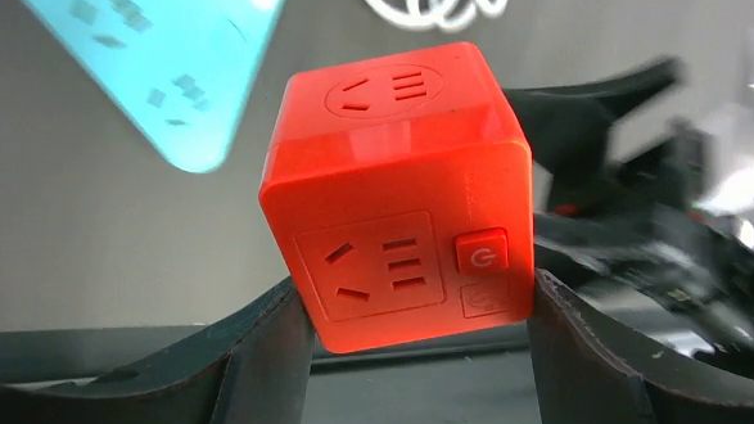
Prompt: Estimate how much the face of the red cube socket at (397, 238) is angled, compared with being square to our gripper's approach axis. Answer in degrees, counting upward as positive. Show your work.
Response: Normal (right, down, forward): [0.04, 0.59, -0.81]
Fingers: [0.06, -0.76, 0.65]
Result: 13

